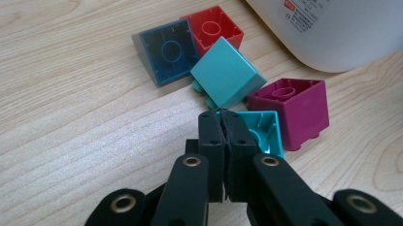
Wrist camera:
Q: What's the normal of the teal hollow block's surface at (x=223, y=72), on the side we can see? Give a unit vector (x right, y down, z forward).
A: x=-0.47, y=0.01, z=-0.89
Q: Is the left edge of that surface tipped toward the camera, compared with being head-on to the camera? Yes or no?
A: no
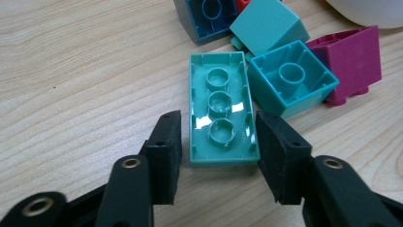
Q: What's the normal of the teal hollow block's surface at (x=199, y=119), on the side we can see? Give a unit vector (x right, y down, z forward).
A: x=-0.02, y=-0.44, z=-0.90
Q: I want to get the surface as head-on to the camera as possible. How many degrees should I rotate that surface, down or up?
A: turn it 24 deg down
